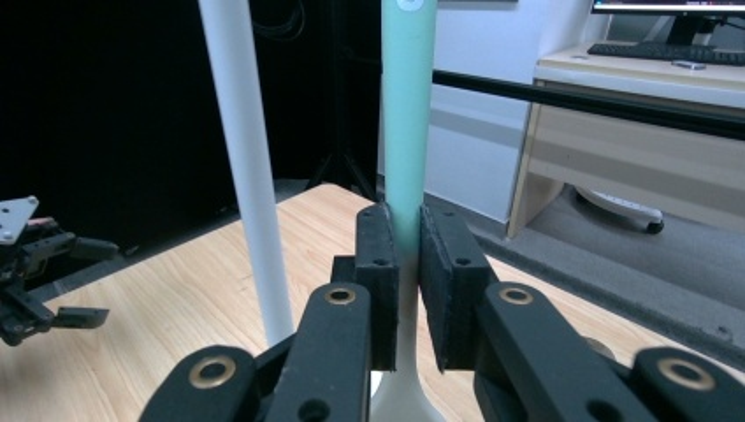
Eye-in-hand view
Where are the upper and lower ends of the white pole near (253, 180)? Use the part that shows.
(223, 0) and (281, 342)
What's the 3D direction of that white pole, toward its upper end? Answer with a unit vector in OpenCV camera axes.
x=0.00, y=-0.87, z=-0.49
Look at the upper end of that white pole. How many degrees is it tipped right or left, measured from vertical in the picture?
10 degrees left
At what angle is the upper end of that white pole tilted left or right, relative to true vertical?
0 degrees
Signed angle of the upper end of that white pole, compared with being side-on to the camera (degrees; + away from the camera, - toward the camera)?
-28
